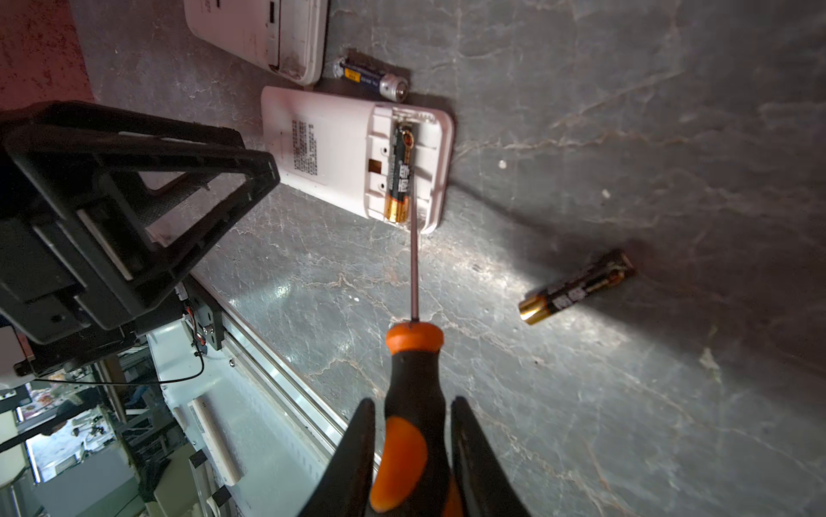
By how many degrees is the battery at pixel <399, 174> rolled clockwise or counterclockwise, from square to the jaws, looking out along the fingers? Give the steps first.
Ends: upper <404, 122>; lower <395, 223>
Axis, lower to upper (right, down, forward): [0.12, -0.90, -0.43]
Fingers: [-0.03, -0.47, 0.88]
Result: Clockwise by 6°

